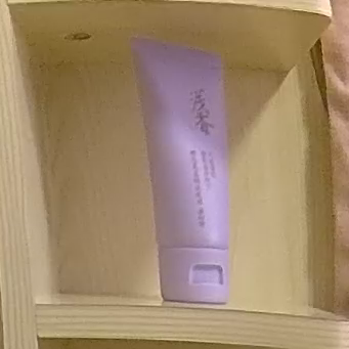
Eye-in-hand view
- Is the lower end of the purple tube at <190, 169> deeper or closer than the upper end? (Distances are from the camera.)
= closer
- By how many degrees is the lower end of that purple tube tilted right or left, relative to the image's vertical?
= 4° right
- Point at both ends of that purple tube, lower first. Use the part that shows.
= <196, 302> and <177, 37>
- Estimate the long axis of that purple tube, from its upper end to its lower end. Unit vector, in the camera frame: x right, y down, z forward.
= [0.02, 0.98, -0.20]
